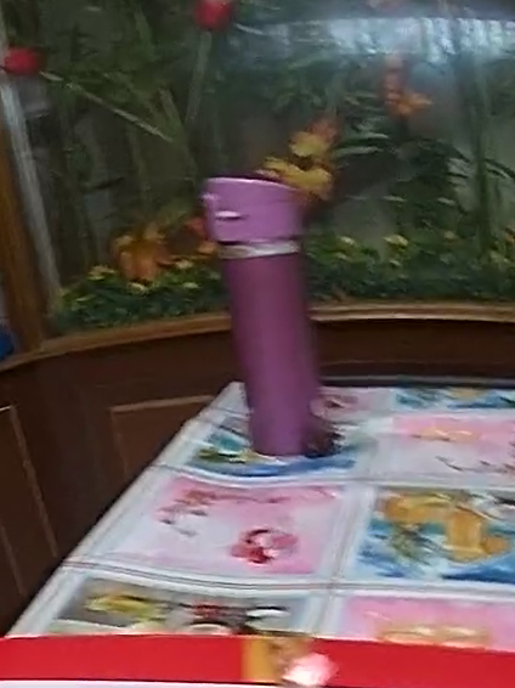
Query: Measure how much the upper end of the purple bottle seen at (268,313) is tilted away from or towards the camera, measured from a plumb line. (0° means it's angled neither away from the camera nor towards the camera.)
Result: 0°
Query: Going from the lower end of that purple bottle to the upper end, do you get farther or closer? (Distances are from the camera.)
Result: closer
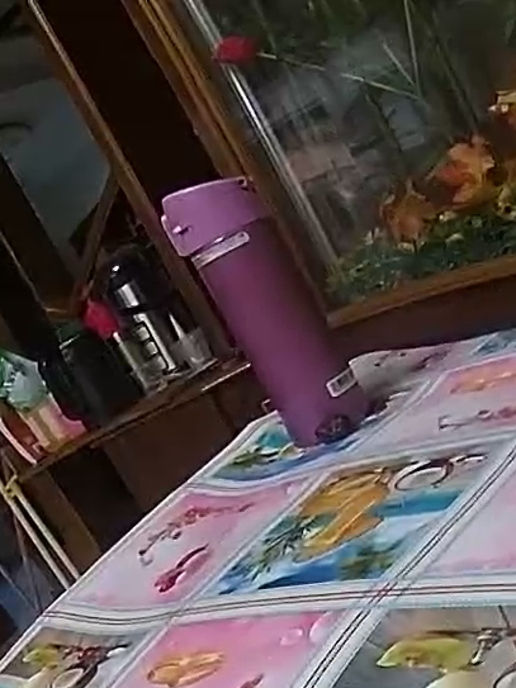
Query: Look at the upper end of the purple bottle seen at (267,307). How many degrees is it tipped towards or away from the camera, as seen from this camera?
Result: 2° towards
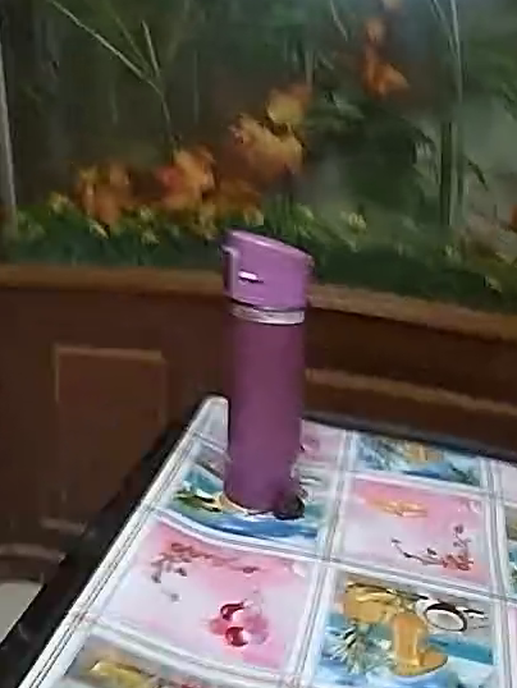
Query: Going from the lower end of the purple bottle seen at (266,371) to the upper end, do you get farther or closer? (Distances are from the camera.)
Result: closer
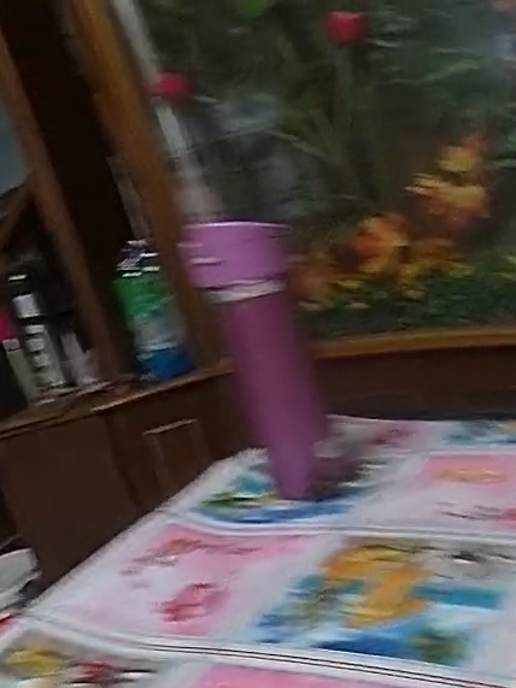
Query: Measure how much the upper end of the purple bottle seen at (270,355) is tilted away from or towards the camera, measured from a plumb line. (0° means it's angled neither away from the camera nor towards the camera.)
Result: 0°
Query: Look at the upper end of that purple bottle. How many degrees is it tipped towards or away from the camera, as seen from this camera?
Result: 8° towards
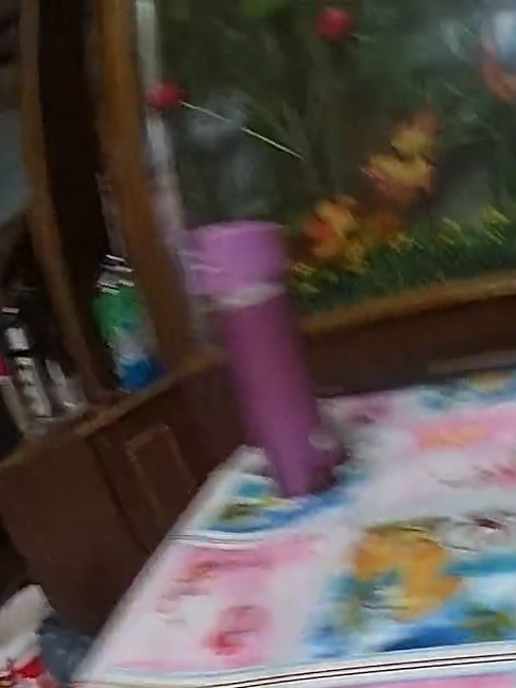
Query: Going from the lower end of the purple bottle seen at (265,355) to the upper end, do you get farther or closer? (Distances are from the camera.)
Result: closer
